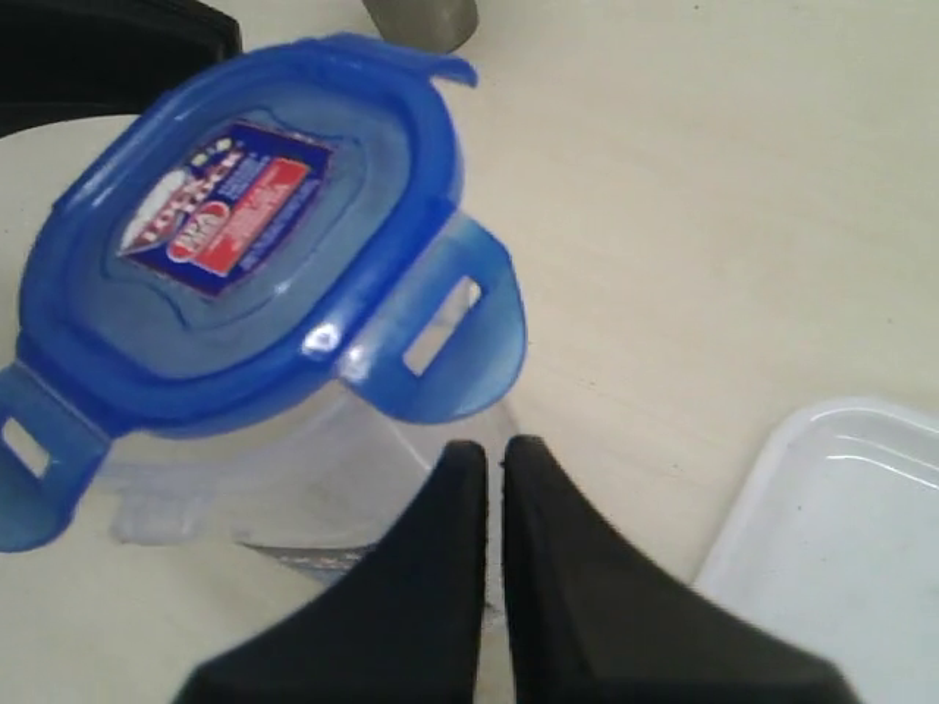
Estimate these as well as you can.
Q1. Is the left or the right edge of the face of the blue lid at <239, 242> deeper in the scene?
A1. Left

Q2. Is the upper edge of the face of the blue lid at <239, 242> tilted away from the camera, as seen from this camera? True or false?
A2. True

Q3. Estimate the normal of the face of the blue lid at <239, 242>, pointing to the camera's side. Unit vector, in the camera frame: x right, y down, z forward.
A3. [-0.30, -0.49, -0.82]

